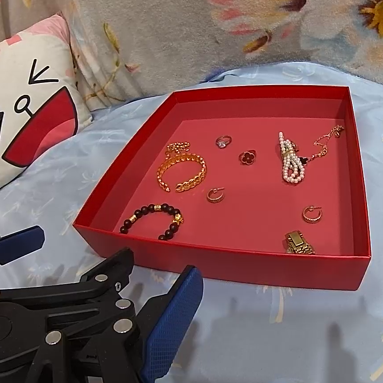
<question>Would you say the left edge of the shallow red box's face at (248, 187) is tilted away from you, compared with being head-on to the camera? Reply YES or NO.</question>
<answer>YES</answer>
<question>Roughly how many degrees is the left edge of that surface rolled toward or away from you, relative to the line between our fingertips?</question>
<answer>Away by 1°</answer>
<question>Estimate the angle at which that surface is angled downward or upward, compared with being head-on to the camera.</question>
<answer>Up by 45°</answer>
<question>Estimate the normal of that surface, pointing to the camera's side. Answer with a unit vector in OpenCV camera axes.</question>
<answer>[-0.29, -0.69, -0.67]</answer>
